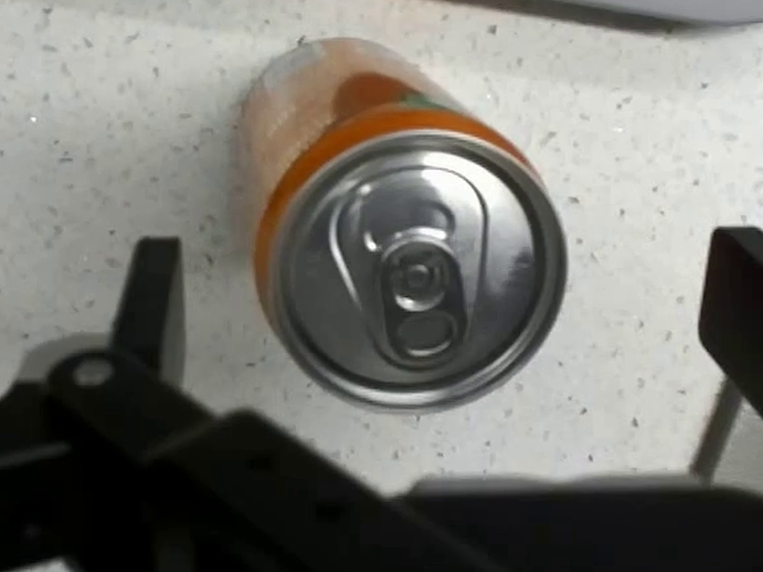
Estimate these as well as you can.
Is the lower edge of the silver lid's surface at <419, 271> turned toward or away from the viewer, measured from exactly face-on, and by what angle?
21 deg away from the viewer
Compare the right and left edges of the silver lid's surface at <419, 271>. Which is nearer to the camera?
the left edge
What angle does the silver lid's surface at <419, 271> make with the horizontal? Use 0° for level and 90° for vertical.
3 deg
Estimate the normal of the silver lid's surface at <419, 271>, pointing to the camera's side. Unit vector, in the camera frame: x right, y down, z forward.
(0.13, 0.36, -0.92)
